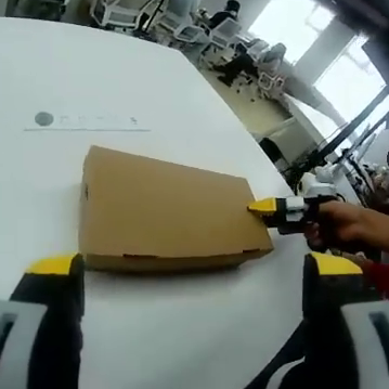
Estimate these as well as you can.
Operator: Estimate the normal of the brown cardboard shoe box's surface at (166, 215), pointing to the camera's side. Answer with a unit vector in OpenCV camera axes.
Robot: x=0.51, y=-0.50, z=-0.70
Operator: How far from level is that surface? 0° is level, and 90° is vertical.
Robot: 2°
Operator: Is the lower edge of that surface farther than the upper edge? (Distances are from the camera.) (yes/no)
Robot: No
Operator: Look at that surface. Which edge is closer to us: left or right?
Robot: The left edge
